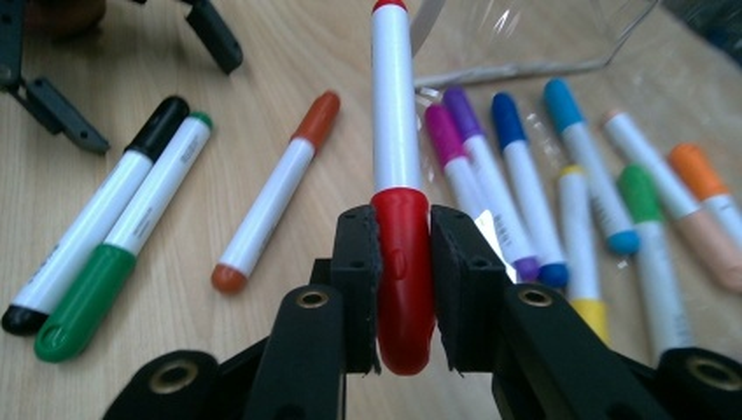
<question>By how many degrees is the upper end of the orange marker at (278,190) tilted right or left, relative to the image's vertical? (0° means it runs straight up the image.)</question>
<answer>30° right</answer>
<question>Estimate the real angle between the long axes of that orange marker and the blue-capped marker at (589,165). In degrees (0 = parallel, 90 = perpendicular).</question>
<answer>20°</answer>
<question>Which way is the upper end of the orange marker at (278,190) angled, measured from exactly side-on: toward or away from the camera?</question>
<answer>Away from the camera</answer>
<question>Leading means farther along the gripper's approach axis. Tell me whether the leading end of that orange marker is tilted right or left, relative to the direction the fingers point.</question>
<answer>Right</answer>
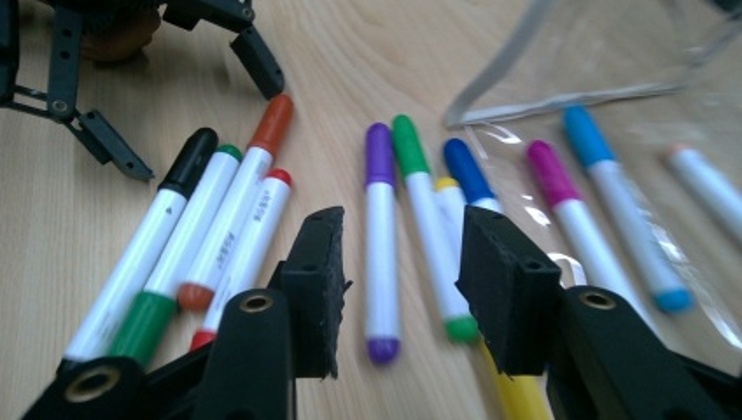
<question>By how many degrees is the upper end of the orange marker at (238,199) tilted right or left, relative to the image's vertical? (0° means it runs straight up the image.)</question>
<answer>24° right</answer>
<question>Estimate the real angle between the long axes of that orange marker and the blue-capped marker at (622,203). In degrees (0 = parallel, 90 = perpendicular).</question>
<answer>18°</answer>
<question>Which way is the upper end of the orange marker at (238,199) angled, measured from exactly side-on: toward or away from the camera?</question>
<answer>Away from the camera</answer>
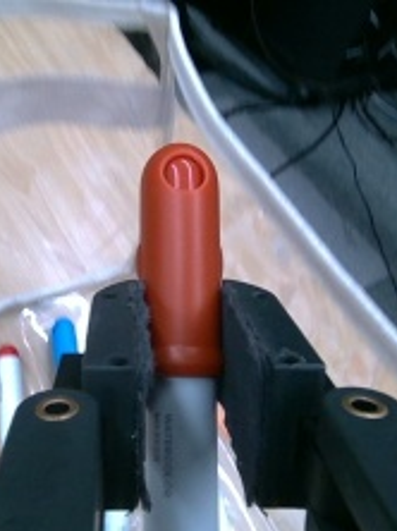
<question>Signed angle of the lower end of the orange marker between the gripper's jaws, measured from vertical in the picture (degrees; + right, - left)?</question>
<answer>4</answer>
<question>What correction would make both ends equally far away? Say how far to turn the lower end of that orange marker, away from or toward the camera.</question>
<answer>Turn it 18° away from the camera</answer>
